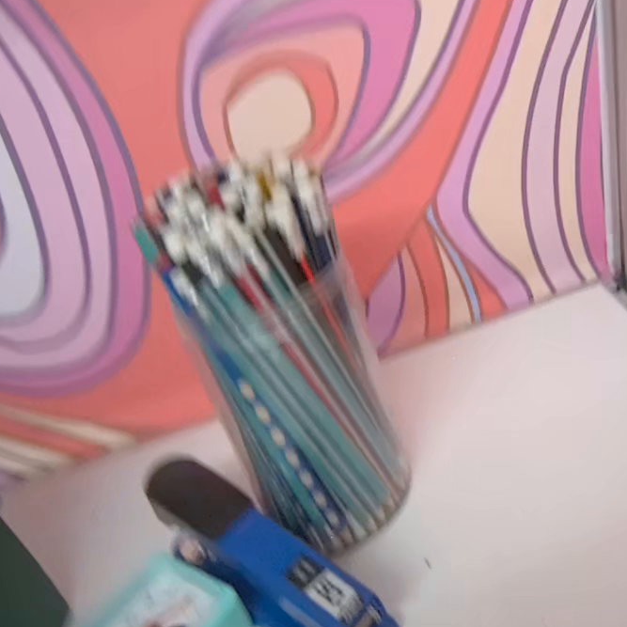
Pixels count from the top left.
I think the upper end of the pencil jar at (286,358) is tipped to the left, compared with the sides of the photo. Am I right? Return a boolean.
True
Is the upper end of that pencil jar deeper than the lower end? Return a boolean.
False
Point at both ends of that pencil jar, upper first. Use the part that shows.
(219,166) and (352,545)
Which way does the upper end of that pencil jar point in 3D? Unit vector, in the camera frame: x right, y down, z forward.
[-0.27, -0.84, -0.46]
